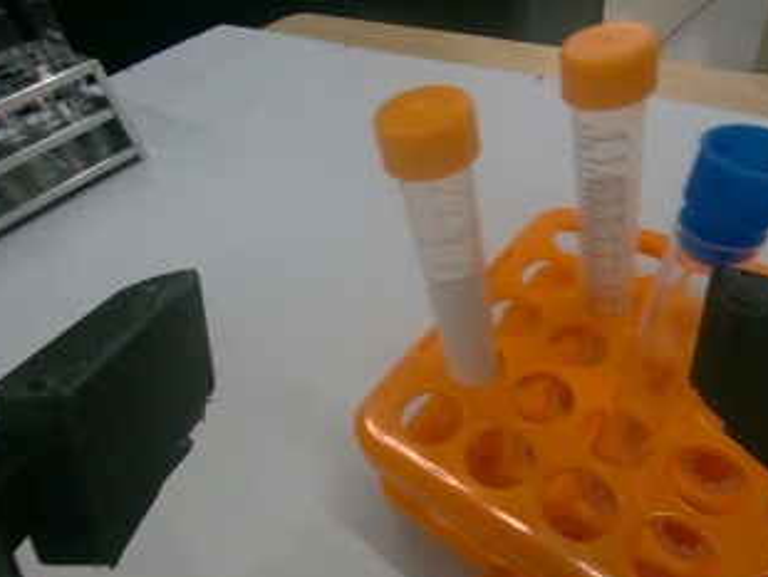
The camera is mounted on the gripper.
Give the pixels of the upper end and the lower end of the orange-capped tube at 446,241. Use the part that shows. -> 416,88 and 475,387
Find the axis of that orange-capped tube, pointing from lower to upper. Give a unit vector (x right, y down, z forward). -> x=-0.23, y=-0.70, z=-0.67
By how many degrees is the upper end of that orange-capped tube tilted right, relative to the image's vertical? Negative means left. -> -11
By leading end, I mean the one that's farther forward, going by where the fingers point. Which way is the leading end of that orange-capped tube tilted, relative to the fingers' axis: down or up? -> down
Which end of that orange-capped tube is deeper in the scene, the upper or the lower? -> lower
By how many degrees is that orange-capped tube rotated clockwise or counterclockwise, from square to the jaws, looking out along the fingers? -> 13 degrees counterclockwise
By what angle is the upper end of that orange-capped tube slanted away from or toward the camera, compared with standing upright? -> 0 degrees
